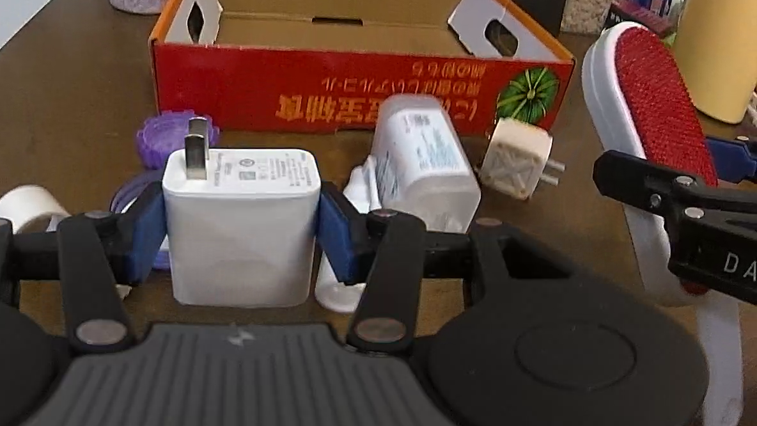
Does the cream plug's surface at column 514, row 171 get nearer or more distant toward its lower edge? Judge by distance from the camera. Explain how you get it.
Normal (right, down, forward): (-0.41, 0.58, -0.70)
Result: more distant
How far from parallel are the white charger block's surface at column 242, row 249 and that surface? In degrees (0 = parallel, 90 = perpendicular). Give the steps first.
Normal (right, down, forward): (0.24, 0.55, -0.80)
Other normal: (-0.41, 0.58, -0.70)
Result: 38°
